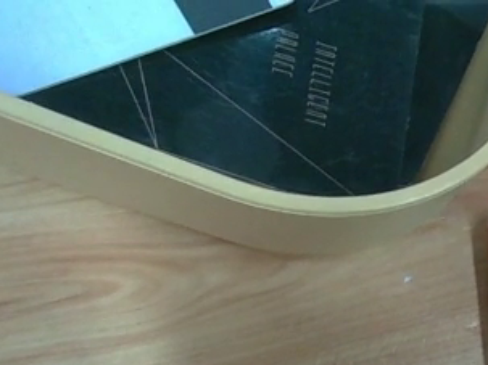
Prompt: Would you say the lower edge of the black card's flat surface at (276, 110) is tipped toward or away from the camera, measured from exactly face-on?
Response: Toward

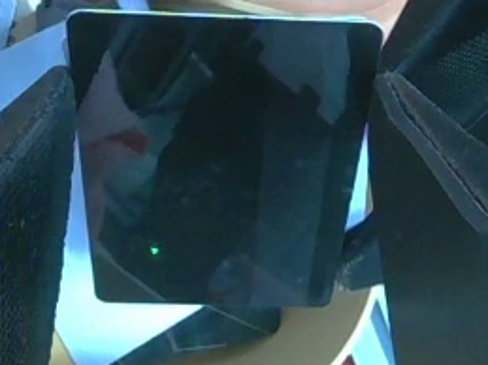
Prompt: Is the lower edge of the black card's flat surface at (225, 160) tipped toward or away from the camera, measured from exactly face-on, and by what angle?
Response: Away by 31 degrees

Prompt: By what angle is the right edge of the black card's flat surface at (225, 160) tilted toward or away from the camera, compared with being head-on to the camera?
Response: Away by 1 degree

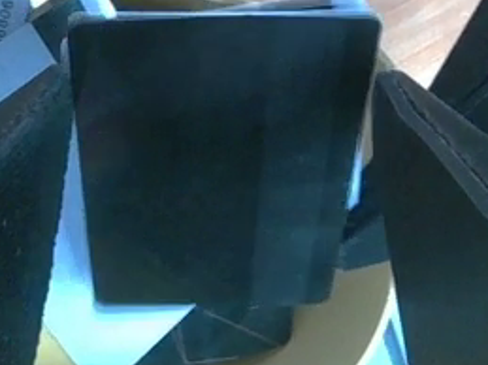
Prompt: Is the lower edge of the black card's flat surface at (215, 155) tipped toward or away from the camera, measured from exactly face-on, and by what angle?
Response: Away by 41 degrees

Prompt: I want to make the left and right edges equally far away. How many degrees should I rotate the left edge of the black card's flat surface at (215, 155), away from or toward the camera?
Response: Turn it away from the camera by 4 degrees

